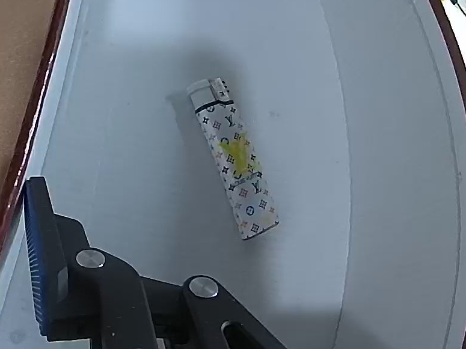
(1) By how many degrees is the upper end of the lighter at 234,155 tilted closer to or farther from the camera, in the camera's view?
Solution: 8 degrees farther.
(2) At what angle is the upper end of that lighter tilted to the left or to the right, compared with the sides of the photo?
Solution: 20 degrees left.
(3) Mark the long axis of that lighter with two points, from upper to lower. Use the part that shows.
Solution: 203,78 and 259,234
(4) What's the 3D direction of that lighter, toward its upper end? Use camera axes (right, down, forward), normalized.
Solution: x=-0.36, y=-0.93, z=0.08
